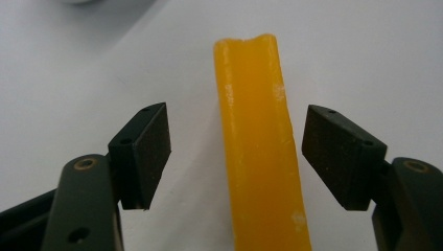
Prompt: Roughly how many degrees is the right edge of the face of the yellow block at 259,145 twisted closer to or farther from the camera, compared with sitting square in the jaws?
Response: 5° closer.

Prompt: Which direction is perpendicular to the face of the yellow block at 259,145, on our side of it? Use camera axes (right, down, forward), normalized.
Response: [-0.08, -0.19, -0.98]

